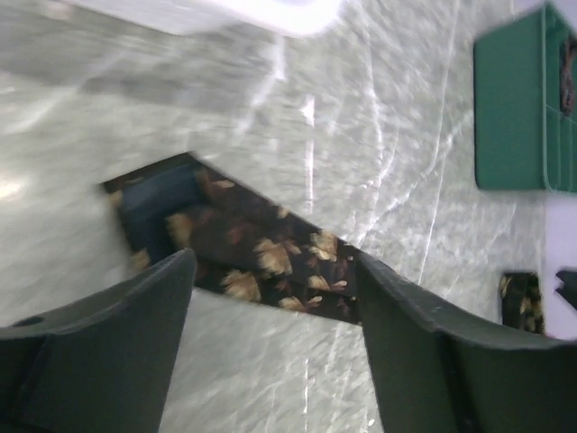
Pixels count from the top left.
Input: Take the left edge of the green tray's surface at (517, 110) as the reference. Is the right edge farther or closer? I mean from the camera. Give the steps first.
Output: Normal (right, down, forward): [-0.85, -0.01, -0.53]
Result: Closer
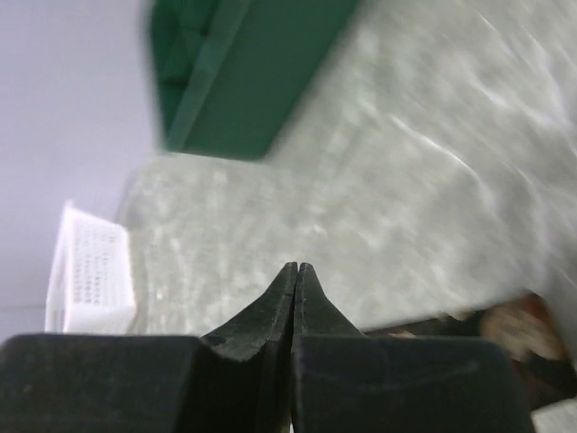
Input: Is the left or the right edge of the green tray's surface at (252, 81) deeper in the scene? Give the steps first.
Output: Normal (right, down, forward): [0.37, 0.77, -0.52]
Result: The right edge
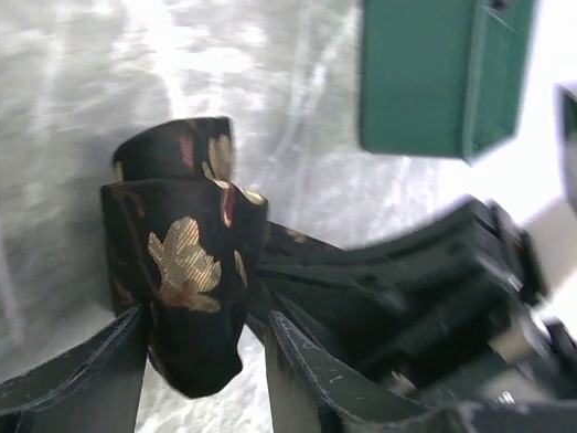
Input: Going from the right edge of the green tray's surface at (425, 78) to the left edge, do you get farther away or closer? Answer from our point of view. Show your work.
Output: Normal (right, down, forward): [-0.62, 0.20, -0.76]
Result: Farther away
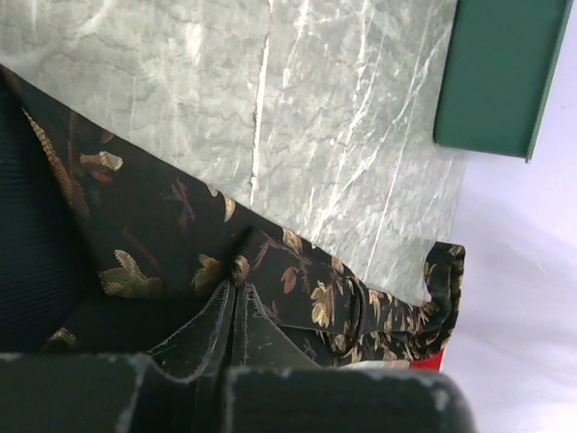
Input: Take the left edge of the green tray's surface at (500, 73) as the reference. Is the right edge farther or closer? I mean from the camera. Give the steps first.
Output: Normal (right, down, forward): [-0.62, 0.09, -0.78]
Result: Closer
